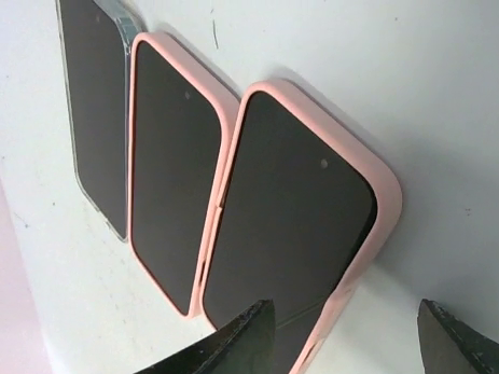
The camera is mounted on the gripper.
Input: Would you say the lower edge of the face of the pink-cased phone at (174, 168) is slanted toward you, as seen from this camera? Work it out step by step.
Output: Normal (right, down, forward): x=-0.78, y=0.23, z=-0.58
Result: no
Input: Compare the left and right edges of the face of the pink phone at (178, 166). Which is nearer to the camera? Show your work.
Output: Normal (right, down, forward): x=-0.78, y=0.23, z=-0.58
Result: the right edge
